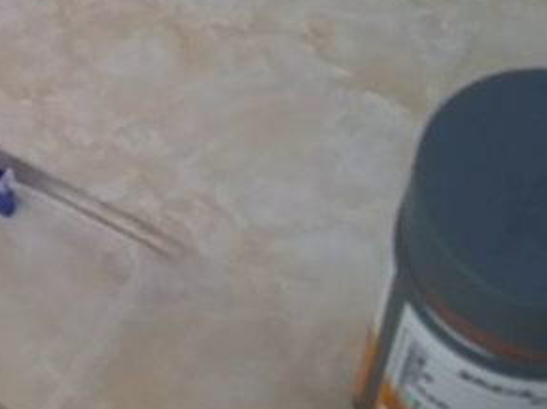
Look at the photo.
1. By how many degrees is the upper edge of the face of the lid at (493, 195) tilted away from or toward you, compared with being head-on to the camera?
Away from me by 32 degrees.
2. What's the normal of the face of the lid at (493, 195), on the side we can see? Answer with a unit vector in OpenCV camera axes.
[-0.01, -0.52, -0.86]
